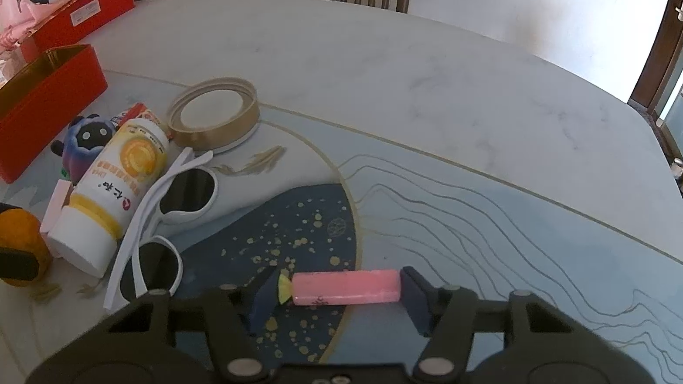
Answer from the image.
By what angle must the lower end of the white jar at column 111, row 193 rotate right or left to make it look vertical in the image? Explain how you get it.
Ends: lower column 74, row 266; upper column 156, row 124
Result: turn it 30° right
